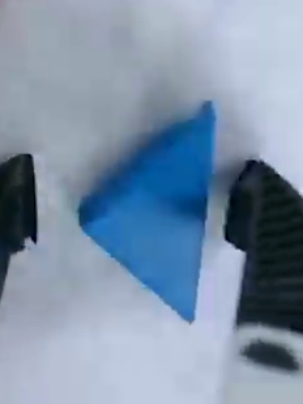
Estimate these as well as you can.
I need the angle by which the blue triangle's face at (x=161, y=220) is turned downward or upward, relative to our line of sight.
Down by 34 degrees.

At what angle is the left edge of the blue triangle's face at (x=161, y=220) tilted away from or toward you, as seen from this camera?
Toward by 11 degrees.

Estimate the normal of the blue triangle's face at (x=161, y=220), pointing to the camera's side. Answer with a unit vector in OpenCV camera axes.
x=0.14, y=0.52, z=-0.84

